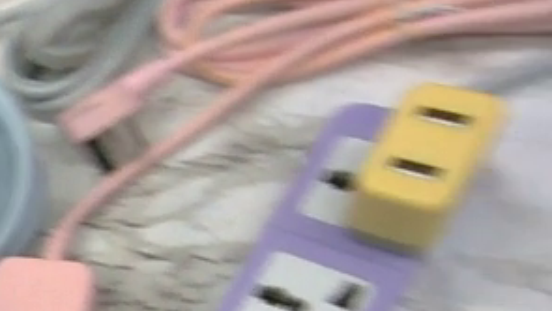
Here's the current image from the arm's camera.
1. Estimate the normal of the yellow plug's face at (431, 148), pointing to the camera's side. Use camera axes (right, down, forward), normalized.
[-0.03, -0.39, -0.92]
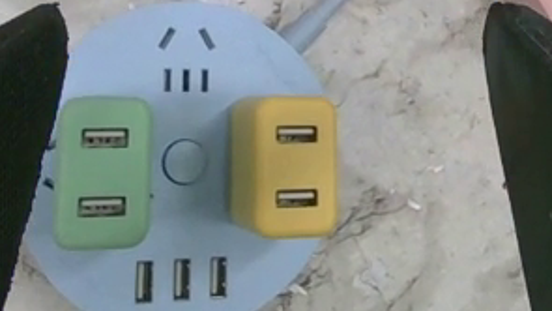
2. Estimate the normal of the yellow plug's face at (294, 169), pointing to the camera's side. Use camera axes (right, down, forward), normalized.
[0.25, 0.03, -0.97]
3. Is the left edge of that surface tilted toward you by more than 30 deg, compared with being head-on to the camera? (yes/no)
no
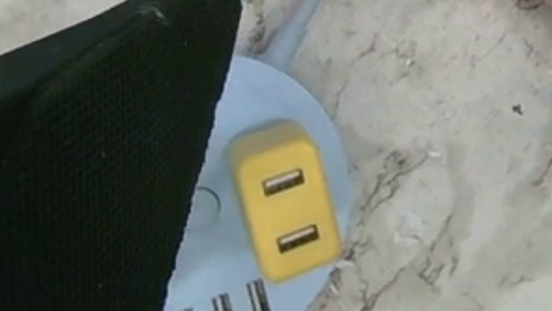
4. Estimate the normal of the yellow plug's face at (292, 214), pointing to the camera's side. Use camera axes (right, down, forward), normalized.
[0.11, 0.18, -0.98]
